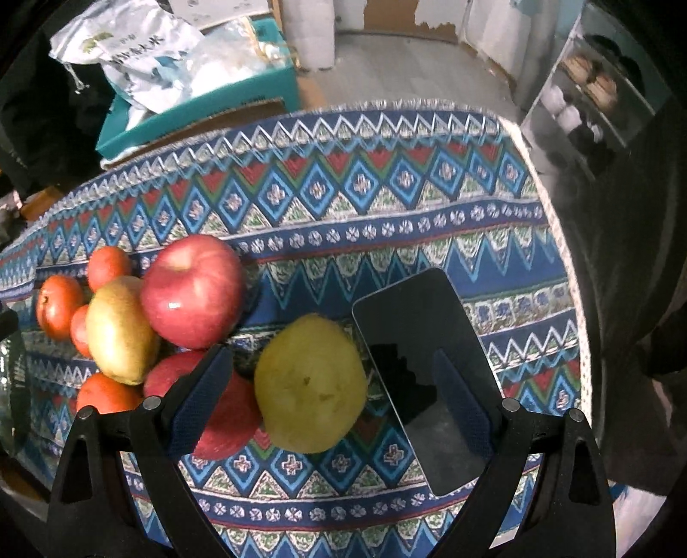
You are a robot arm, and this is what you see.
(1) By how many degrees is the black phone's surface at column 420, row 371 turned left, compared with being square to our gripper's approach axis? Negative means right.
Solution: 7
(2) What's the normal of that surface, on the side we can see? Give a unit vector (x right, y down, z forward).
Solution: x=-0.06, y=-0.30, z=-0.95
